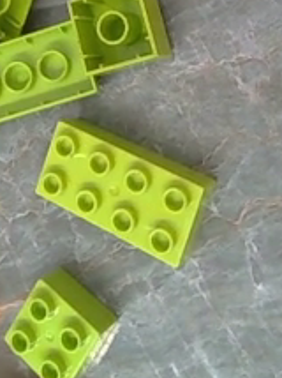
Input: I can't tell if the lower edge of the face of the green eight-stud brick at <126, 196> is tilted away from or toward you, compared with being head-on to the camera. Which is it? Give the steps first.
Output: Normal (right, down, forward): x=-0.34, y=0.14, z=-0.93
Result: Away.
